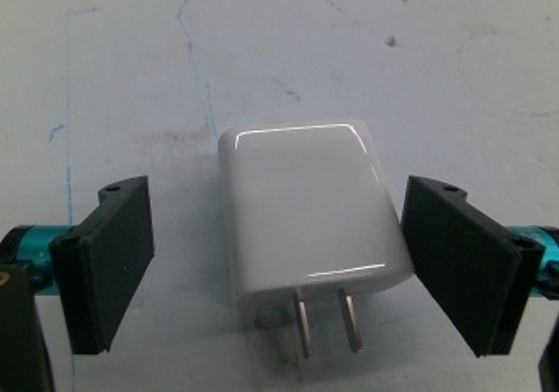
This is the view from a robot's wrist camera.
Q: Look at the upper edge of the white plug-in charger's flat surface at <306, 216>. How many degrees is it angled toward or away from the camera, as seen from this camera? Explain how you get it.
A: Normal (right, down, forward): x=0.13, y=-0.42, z=-0.90
Result: 22 deg away from the camera
